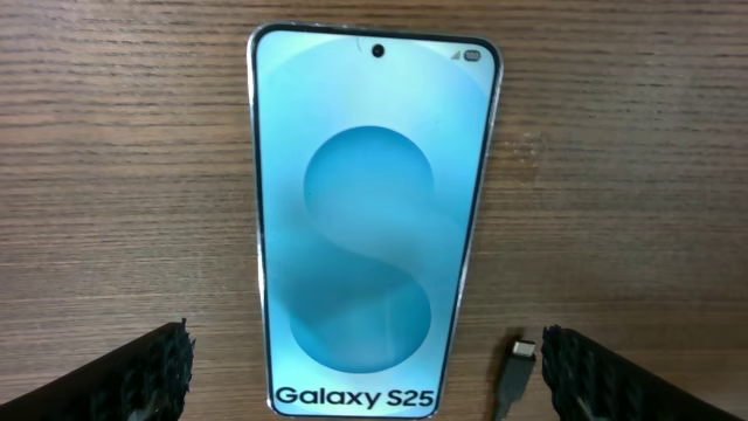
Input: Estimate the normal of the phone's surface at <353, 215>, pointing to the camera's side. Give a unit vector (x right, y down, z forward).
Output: [0.05, 0.37, -0.93]
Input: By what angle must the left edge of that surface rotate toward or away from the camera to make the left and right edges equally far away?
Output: 0 deg.
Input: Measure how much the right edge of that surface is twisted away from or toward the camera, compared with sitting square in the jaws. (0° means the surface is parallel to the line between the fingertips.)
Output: 3 deg away from the camera.
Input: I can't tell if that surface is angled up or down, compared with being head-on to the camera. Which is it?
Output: Down.
